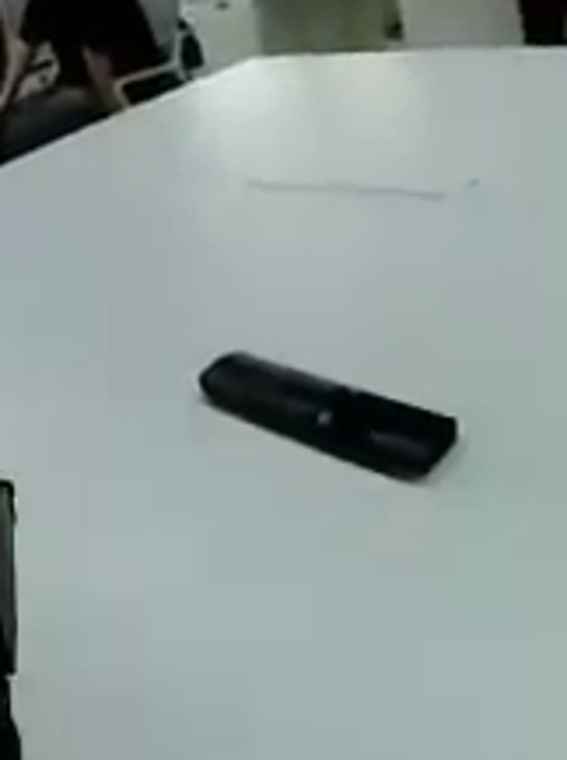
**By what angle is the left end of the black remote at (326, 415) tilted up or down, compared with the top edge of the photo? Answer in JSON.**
{"direction": "up", "degrees": 19}

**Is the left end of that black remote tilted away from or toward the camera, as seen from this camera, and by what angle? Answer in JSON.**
{"direction": "away", "degrees": 35}

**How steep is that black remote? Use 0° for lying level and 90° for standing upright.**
1°

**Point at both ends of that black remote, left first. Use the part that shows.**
(203, 369) and (451, 455)

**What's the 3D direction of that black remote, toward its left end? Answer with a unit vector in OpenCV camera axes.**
(-0.75, -0.26, 0.61)

